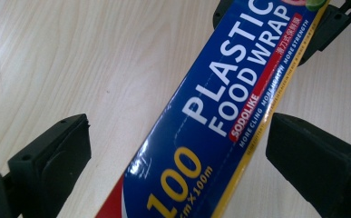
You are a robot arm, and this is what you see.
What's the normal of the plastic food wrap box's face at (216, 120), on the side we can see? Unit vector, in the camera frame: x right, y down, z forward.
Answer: (0.05, -0.24, -0.97)
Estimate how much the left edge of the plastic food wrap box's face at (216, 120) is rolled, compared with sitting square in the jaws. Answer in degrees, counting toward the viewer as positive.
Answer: -2
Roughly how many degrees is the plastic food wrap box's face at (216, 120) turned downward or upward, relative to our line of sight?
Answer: Upward by 11 degrees
